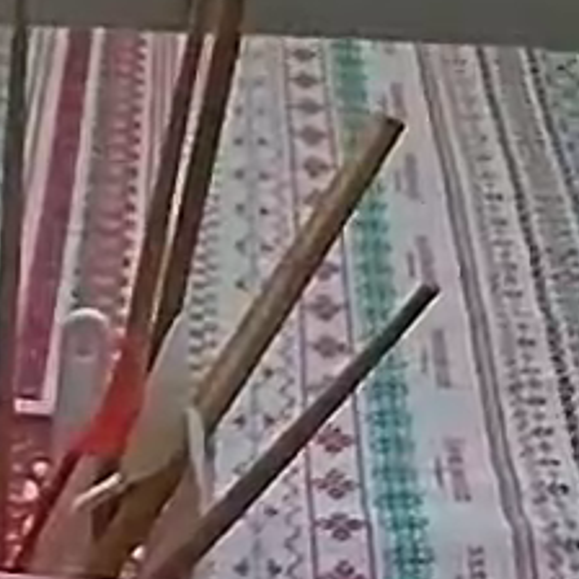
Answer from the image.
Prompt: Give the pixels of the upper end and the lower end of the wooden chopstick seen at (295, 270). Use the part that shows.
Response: (395, 114) and (193, 424)

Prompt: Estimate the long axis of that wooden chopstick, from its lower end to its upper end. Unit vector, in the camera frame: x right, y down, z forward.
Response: [0.55, -0.83, -0.05]

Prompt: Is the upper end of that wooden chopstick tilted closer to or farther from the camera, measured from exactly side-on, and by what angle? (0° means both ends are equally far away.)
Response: Closer to the camera by 2 deg.

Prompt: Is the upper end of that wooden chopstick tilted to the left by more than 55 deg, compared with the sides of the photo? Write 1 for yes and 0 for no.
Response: 0

